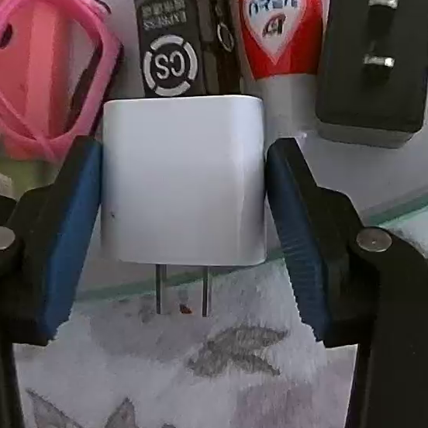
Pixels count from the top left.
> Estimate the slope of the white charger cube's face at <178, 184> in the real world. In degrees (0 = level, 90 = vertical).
11°
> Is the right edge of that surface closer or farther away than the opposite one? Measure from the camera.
closer
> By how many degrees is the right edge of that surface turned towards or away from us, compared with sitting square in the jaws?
towards by 12°
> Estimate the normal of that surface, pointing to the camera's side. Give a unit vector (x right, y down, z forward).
(-0.13, -0.02, -0.99)
